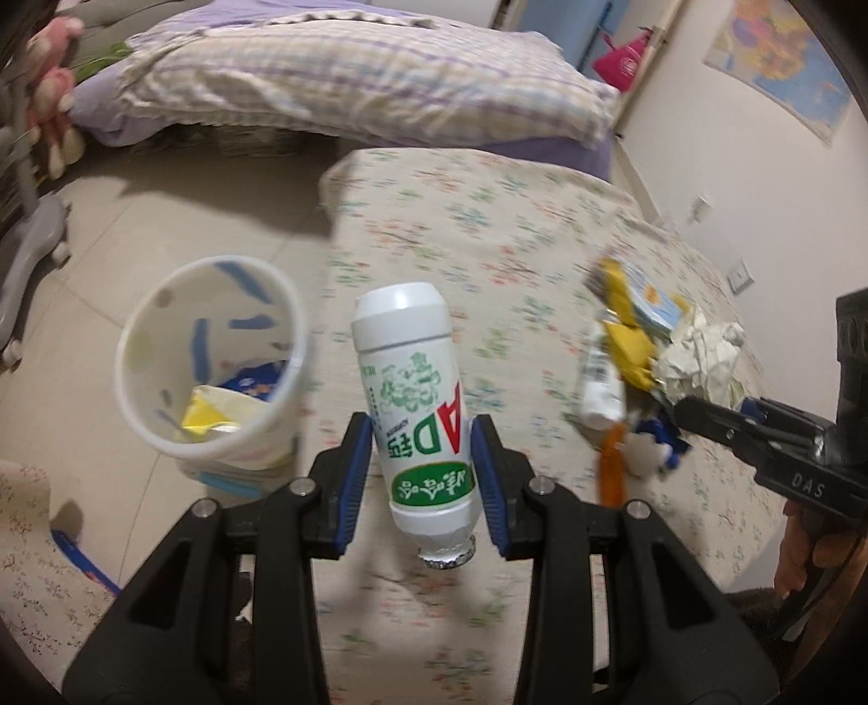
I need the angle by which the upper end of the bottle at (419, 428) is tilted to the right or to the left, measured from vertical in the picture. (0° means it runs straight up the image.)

To the left by 11°.

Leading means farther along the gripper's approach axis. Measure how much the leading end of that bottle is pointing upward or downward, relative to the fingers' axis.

Upward by 75°.

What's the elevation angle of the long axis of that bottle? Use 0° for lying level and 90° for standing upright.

26°.

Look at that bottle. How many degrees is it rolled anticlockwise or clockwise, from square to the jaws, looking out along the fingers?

Anticlockwise by 12°.

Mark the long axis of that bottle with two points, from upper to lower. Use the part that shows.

(391, 285) and (448, 569)

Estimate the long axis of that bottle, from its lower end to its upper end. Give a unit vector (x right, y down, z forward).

[-0.19, -0.98, -0.04]

